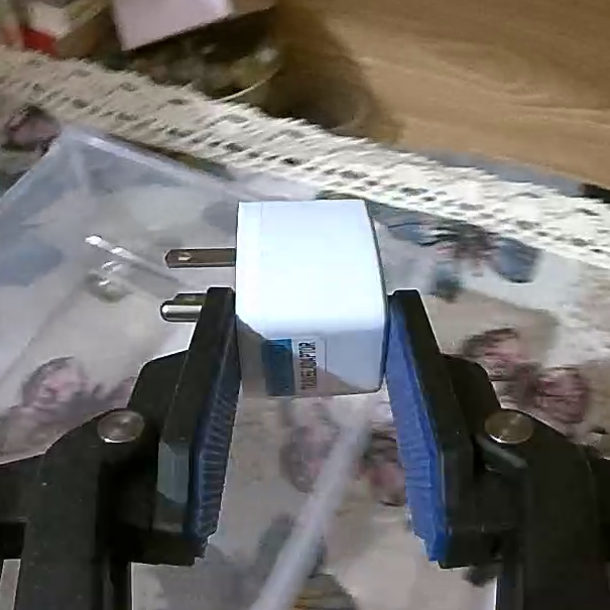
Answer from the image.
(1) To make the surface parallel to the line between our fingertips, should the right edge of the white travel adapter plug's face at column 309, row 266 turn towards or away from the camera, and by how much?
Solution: 0 degrees
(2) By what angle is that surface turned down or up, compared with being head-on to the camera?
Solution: 40 degrees up
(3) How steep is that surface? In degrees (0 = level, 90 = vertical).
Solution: 3 degrees
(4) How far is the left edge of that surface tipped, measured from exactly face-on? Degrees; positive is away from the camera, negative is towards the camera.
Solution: -1
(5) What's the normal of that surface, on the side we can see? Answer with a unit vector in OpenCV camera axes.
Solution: [0.00, -0.60, -0.80]
